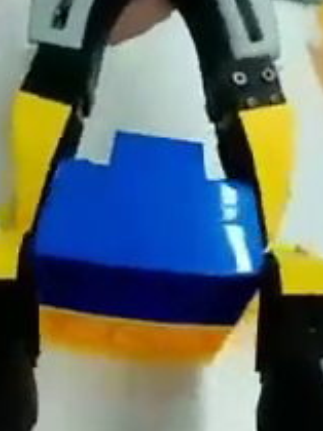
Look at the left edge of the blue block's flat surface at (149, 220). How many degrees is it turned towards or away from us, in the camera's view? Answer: 10° towards.
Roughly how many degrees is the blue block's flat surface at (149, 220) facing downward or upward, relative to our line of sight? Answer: 40° up.
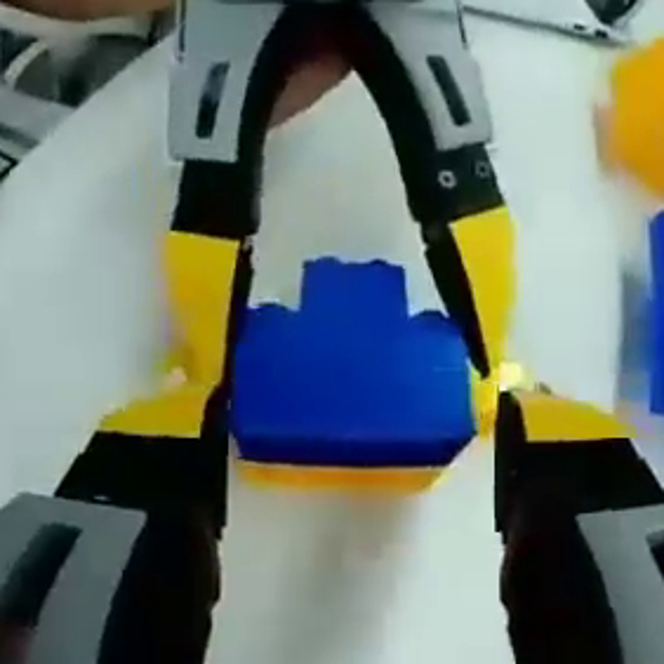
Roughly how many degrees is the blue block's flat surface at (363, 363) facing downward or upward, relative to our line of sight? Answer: 28° up.
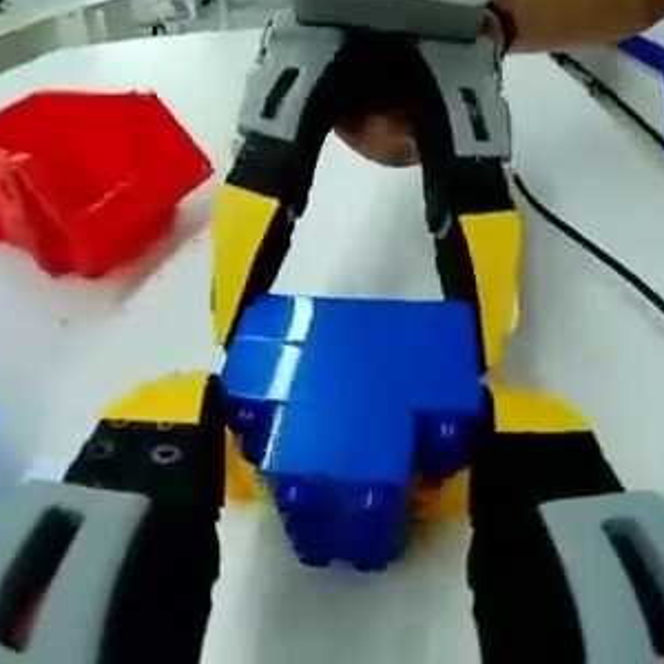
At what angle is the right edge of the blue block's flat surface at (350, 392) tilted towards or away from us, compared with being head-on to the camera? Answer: 3° towards.
